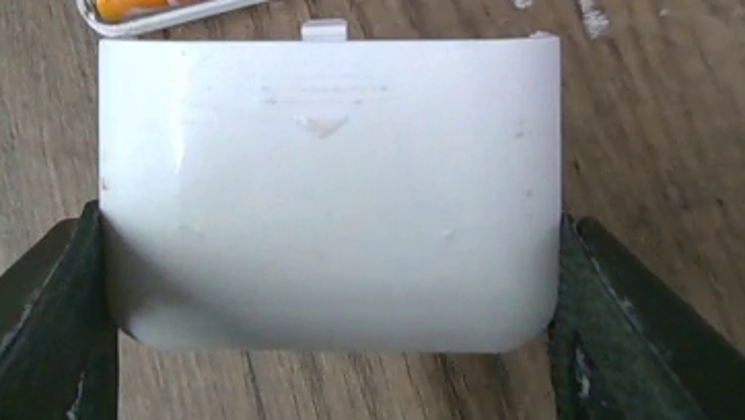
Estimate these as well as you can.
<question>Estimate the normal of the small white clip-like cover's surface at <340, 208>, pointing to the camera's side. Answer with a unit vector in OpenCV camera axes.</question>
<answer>x=-0.02, y=0.35, z=-0.94</answer>
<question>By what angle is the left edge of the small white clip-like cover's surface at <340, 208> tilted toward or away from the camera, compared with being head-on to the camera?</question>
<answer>away from the camera by 3°</answer>
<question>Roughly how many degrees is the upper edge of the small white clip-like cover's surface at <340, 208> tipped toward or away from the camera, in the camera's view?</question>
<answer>toward the camera by 20°</answer>
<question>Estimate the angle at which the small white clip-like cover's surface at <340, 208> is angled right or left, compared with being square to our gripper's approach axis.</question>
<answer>left by 1°</answer>
